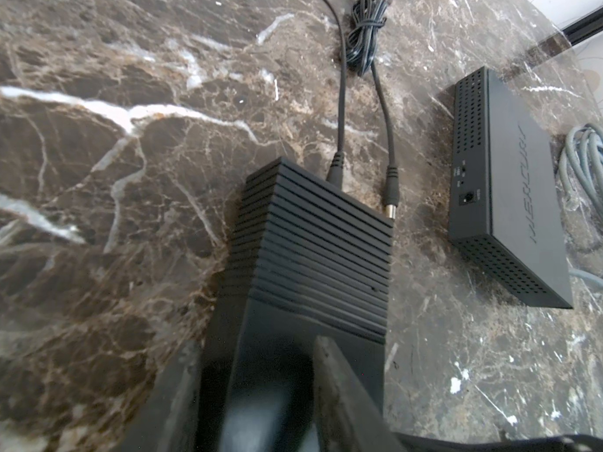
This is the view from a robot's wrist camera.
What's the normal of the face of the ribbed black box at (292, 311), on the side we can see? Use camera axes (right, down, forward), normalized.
x=0.60, y=-0.16, z=-0.79
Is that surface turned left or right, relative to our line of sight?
Right
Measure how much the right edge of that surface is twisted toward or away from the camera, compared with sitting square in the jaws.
Away by 28 degrees
